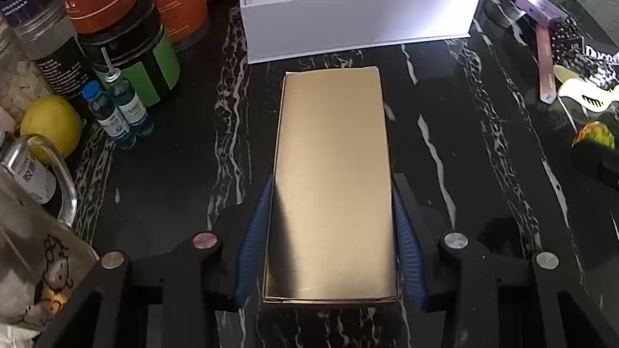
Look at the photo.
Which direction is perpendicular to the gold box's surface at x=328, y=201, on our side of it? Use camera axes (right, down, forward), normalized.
x=-0.14, y=-0.40, z=-0.91
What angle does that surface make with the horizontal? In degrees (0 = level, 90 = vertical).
7 deg
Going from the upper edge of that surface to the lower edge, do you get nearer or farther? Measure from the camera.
nearer
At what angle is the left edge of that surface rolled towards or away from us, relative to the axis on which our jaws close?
6 deg away from us
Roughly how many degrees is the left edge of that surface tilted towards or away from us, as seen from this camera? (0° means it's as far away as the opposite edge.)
5 deg away from us
